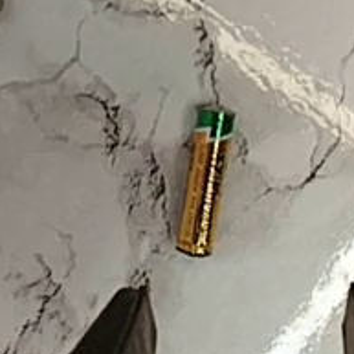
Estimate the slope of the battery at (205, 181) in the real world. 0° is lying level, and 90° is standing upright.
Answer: 2°
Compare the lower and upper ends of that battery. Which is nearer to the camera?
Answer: The upper end
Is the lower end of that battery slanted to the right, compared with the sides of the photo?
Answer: No
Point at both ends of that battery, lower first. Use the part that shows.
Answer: (194, 255) and (217, 107)
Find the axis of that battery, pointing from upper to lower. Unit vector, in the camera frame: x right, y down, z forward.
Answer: (-0.15, 0.96, 0.24)
